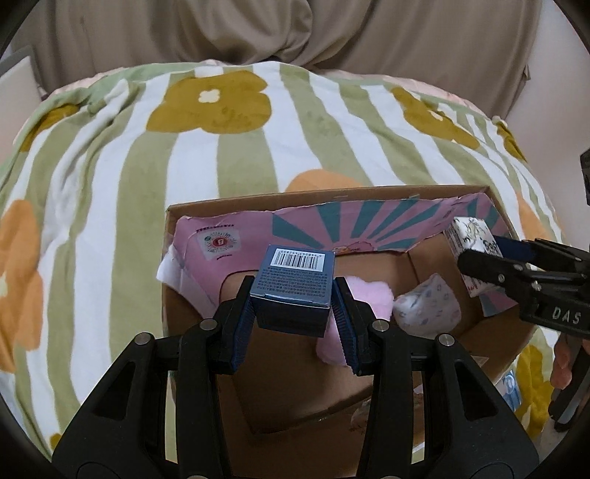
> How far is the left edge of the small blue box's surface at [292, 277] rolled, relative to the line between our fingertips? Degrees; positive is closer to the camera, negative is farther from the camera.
0
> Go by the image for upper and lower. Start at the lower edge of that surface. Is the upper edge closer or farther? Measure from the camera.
farther
